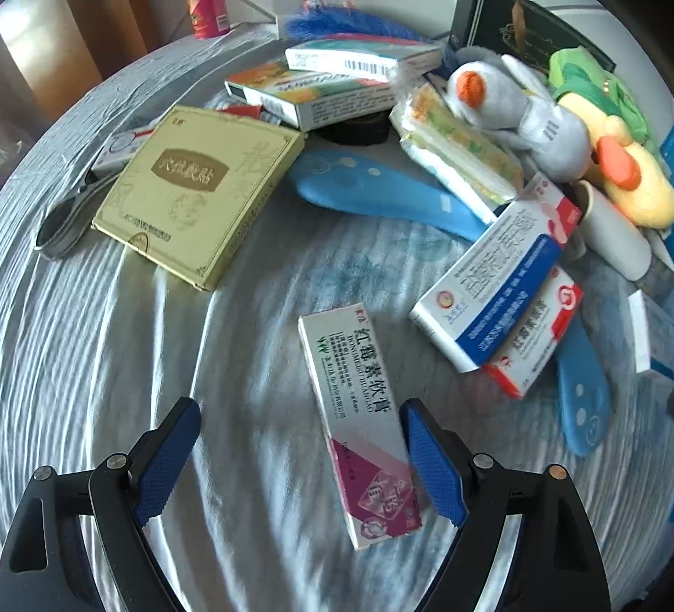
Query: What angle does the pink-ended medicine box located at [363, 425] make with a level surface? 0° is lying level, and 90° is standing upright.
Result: 1°
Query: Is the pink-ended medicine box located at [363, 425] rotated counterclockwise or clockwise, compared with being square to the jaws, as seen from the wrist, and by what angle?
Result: 17° counterclockwise
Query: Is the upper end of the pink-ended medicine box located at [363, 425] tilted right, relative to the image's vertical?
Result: no
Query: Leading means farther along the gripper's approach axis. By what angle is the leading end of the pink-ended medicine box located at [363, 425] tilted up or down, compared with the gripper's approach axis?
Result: 57° up
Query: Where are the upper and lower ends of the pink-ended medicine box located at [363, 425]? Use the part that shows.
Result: [329, 308] and [391, 541]
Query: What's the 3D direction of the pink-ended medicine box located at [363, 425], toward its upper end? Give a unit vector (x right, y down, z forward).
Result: x=-0.28, y=-0.91, z=0.30
